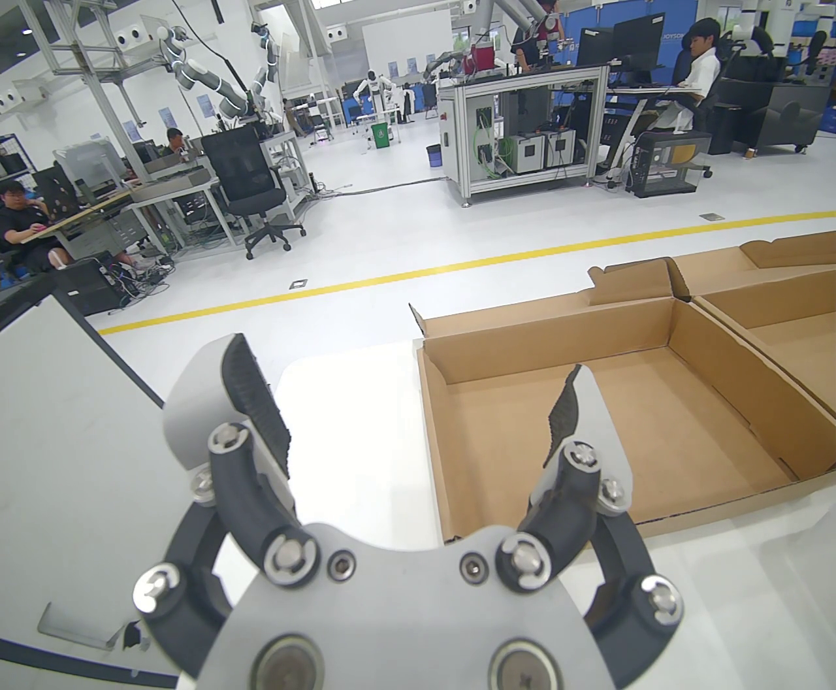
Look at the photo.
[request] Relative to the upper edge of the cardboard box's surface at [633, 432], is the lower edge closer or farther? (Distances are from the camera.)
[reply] Closer
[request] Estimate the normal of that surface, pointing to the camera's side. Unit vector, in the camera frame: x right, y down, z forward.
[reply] [-0.16, -0.77, -0.62]
